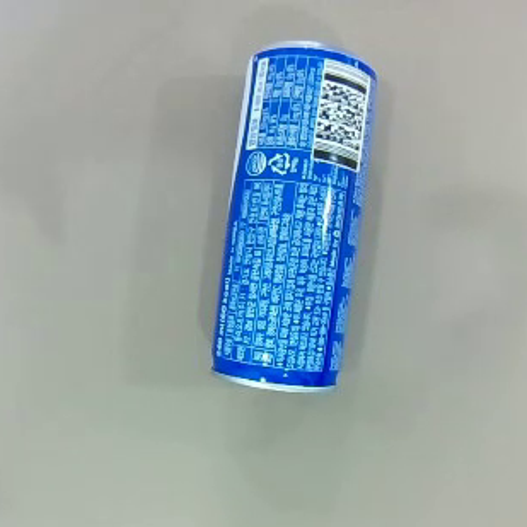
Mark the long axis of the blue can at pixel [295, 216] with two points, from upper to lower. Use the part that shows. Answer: [314, 43] and [274, 389]
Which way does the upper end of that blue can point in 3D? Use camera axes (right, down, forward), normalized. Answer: (0.11, -0.99, 0.03)
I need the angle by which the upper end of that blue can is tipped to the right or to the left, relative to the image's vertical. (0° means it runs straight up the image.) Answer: right by 6 deg
